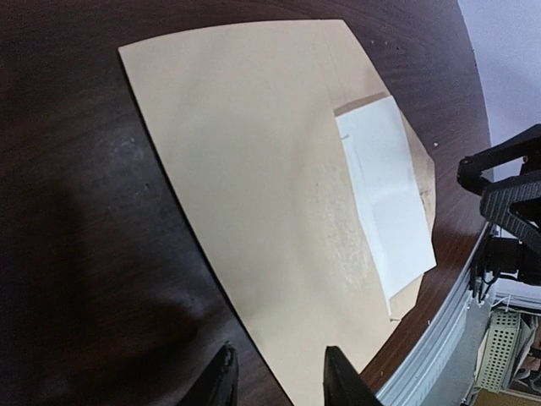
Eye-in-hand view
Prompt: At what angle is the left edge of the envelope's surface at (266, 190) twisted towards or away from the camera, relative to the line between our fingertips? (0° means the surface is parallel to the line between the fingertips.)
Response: 38° towards the camera

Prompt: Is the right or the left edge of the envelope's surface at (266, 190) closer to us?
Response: the left edge

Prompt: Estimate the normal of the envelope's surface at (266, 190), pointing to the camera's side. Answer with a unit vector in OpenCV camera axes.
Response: (0.58, 0.02, -0.81)

